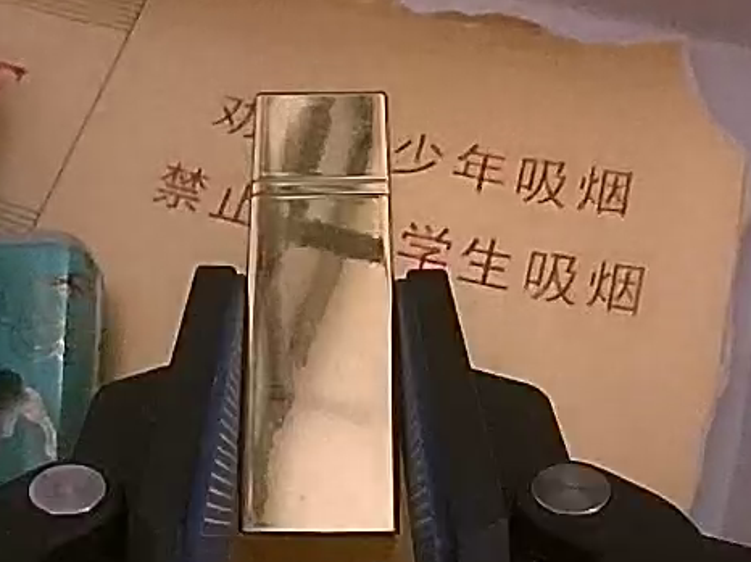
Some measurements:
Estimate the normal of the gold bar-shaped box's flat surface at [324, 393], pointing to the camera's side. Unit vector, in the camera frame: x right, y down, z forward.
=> (0.04, -0.38, -0.93)
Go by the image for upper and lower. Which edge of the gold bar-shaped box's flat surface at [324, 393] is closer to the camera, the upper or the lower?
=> Lower.
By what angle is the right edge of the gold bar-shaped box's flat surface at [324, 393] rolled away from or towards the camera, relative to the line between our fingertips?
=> 0 degrees.
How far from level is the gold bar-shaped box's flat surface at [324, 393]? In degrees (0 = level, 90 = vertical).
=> 5 degrees.
